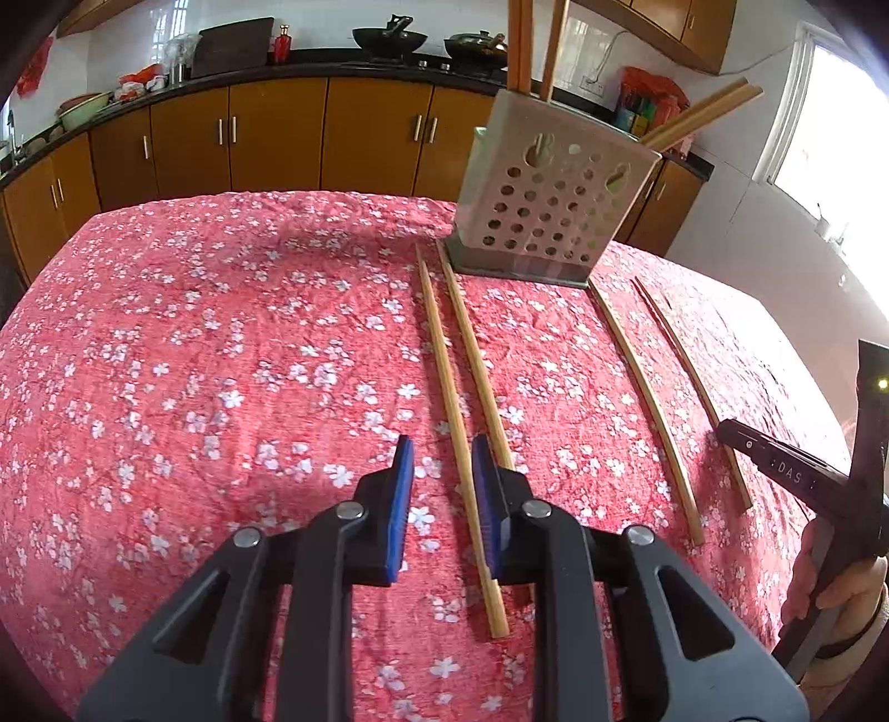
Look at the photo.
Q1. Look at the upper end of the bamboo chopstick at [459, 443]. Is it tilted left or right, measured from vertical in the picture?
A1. left

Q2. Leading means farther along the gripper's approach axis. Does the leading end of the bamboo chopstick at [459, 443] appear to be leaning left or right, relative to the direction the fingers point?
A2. left

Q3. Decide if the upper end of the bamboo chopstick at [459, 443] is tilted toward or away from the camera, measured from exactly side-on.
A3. away

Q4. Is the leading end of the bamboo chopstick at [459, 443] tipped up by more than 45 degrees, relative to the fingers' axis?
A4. nope

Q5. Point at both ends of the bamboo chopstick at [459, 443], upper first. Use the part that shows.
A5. [418, 245] and [499, 638]

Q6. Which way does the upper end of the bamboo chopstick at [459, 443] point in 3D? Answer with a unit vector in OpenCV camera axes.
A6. (-0.16, -0.78, 0.61)

